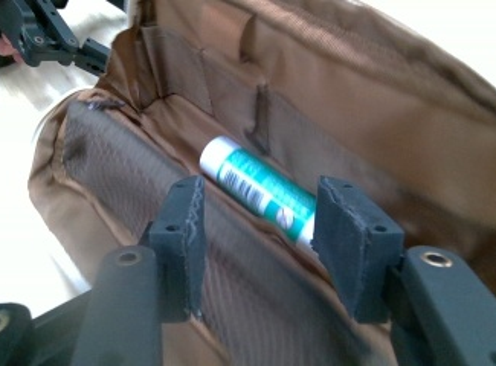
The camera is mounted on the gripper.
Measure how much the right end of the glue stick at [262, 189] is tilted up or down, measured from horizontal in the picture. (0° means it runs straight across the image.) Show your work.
Ends: right [320, 231]; left [205, 147]
Result: down by 36°
